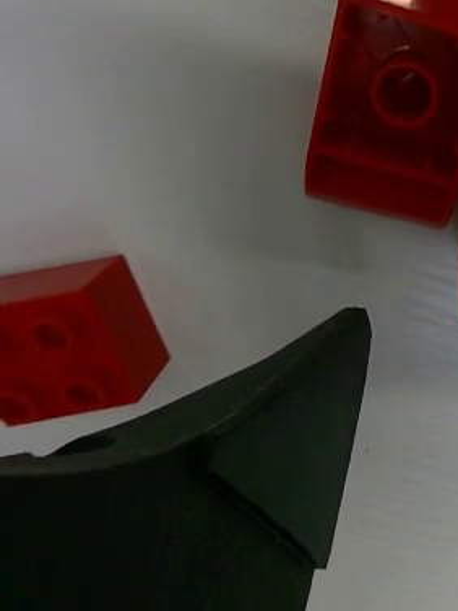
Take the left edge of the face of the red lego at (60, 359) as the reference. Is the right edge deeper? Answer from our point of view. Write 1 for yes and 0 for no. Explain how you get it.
Normal (right, down, forward): (-0.22, 0.44, -0.87)
Result: 0

